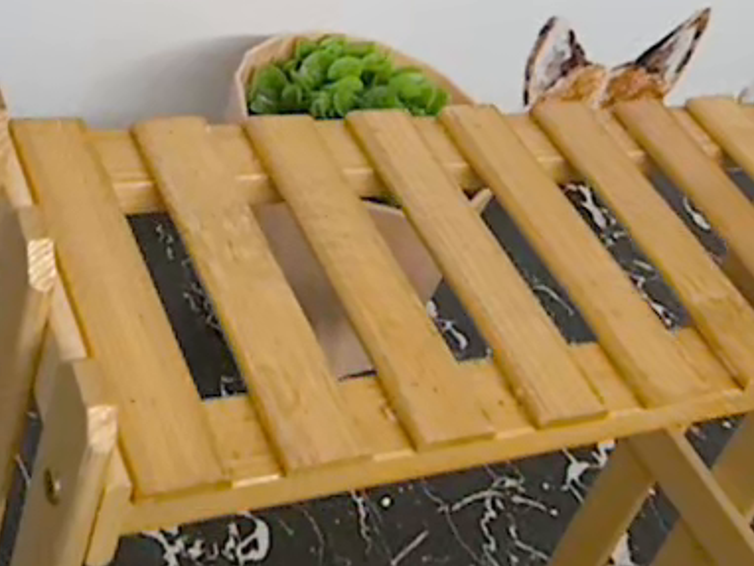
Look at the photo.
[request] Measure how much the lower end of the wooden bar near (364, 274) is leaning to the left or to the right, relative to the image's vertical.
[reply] 29 degrees to the right
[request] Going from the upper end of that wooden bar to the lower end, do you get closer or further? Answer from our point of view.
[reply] Closer
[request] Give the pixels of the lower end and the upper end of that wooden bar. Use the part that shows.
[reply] (463, 450) and (269, 105)
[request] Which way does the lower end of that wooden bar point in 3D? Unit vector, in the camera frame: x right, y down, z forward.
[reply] x=0.43, y=0.71, z=-0.56
